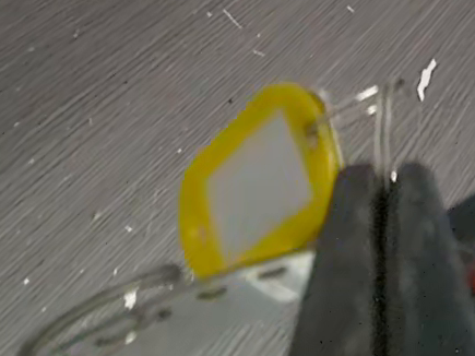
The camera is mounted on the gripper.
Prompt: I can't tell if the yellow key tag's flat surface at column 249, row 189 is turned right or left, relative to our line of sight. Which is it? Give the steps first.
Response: Normal (right, down, forward): [-0.77, 0.06, -0.64]
Result: left

